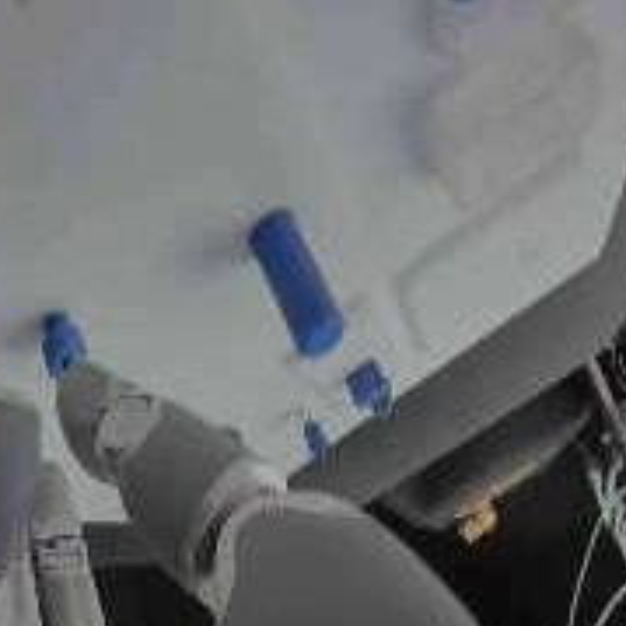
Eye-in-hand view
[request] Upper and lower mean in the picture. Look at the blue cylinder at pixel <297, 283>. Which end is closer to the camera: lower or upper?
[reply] lower
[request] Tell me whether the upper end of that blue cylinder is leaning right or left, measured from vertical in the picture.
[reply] left
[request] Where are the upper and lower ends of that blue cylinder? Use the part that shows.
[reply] <263, 216> and <328, 350>
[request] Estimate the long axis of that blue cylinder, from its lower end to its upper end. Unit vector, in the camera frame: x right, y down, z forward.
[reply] (-0.44, -0.77, 0.46)
